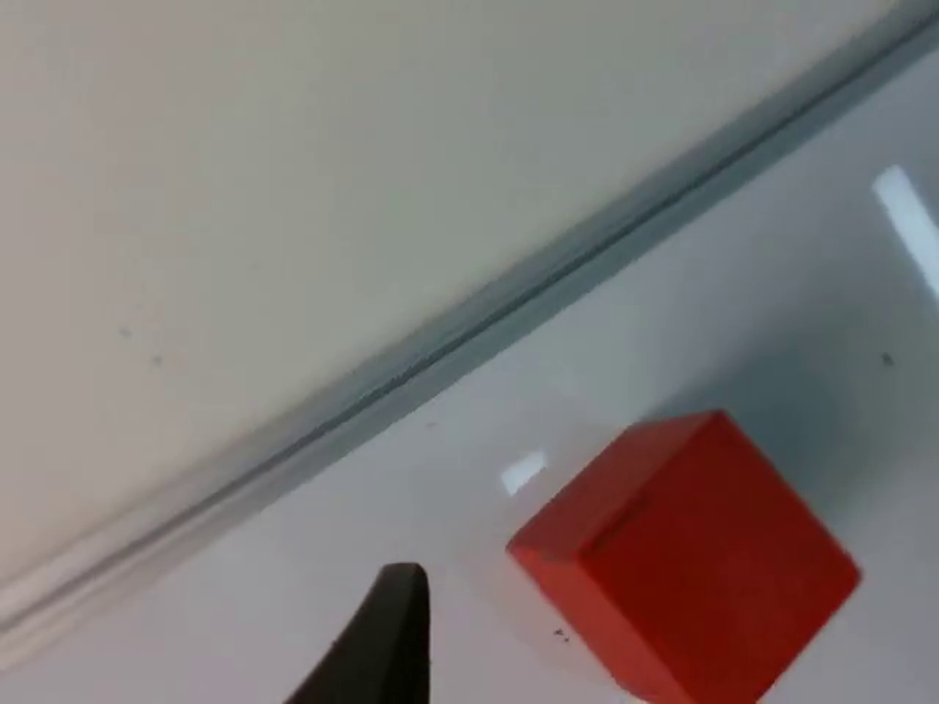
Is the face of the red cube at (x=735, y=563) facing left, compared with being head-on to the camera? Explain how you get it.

Normal (right, down, forward): x=0.23, y=-0.24, z=-0.94
Result: No

